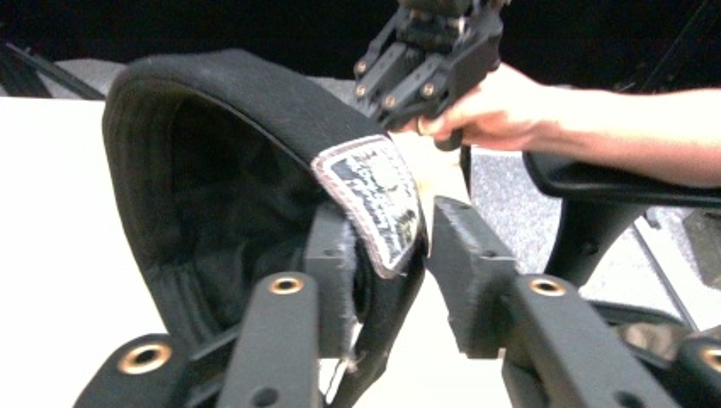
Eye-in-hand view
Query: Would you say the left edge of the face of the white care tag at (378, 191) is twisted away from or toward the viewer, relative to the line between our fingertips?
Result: toward the viewer
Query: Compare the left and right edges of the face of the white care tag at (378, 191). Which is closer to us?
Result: the left edge
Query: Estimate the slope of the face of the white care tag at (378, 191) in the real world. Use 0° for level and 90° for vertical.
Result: 40 degrees
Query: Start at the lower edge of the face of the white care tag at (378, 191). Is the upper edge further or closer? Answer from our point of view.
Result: further
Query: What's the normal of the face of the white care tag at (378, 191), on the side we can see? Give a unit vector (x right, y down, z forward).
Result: x=0.63, y=-0.25, z=-0.74
